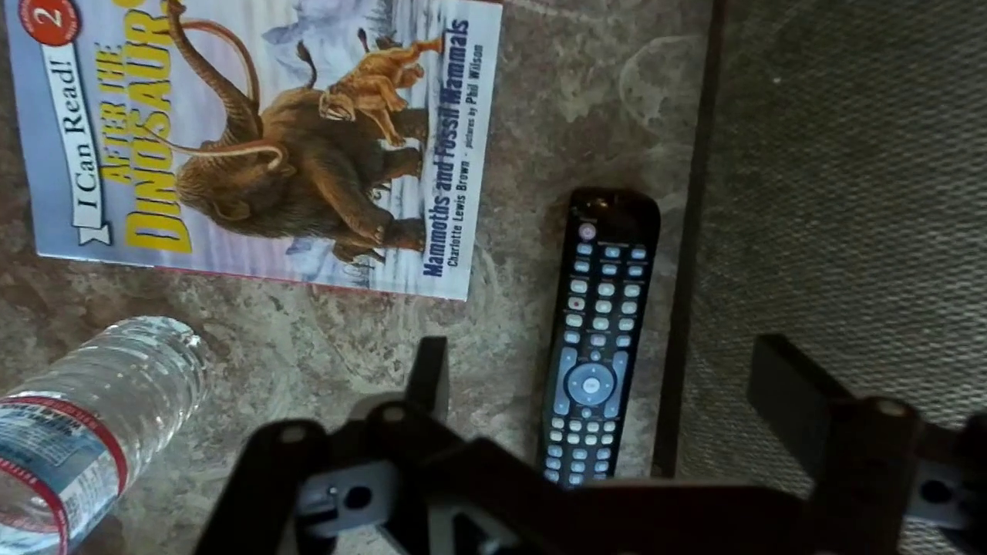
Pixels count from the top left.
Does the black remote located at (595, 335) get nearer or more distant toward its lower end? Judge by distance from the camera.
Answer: more distant
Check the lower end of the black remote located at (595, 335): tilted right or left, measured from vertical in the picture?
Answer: left
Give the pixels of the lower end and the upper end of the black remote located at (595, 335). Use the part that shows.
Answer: (572, 488) and (618, 189)
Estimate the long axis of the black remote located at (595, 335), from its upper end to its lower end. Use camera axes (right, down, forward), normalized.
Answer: [-0.08, 0.95, 0.32]
